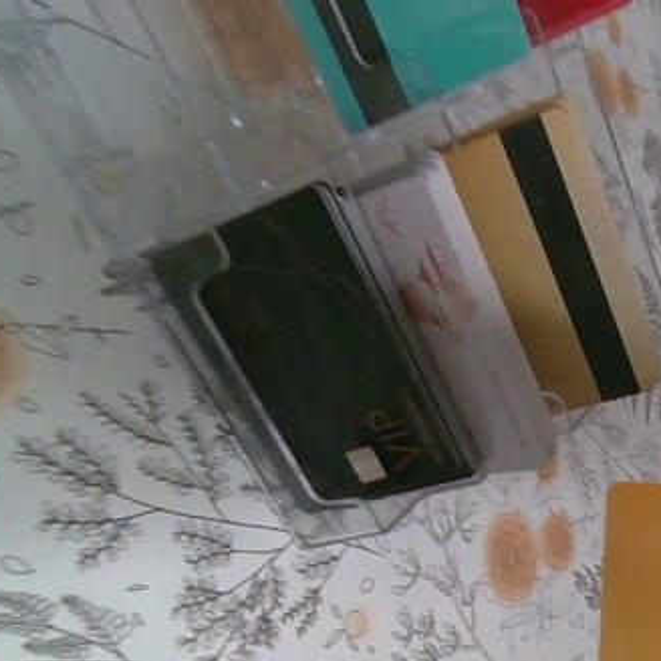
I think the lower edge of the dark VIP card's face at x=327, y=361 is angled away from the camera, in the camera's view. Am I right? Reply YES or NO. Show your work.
Normal (right, down, forward): x=-0.34, y=0.36, z=-0.87
Result: YES

